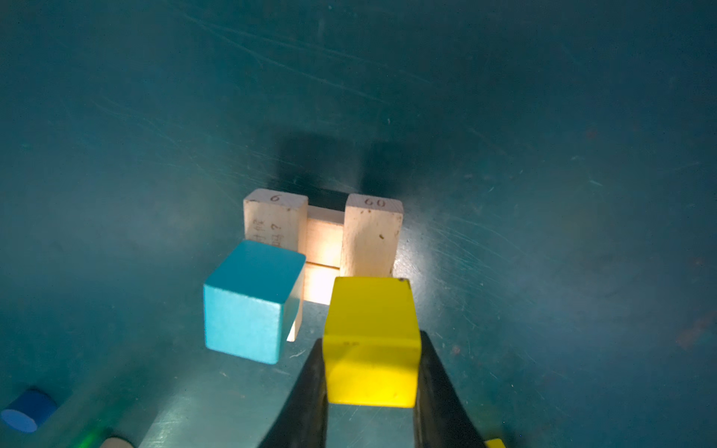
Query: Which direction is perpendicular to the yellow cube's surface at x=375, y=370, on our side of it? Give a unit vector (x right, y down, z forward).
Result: x=-0.04, y=0.35, z=-0.94
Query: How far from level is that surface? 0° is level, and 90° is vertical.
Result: 6 deg
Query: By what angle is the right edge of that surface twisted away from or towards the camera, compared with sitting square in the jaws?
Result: Towards by 2 deg
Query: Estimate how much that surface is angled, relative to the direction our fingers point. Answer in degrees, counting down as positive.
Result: -10
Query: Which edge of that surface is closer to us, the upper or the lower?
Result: Upper
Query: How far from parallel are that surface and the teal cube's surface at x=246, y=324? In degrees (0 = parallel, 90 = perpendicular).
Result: 3 deg
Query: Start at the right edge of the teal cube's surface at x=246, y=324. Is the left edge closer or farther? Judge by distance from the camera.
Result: Farther
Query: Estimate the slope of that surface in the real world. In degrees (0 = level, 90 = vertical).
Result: 5 deg
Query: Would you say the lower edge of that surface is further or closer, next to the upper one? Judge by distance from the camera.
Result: Further
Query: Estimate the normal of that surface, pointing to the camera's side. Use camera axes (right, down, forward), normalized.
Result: x=-0.09, y=0.37, z=-0.92
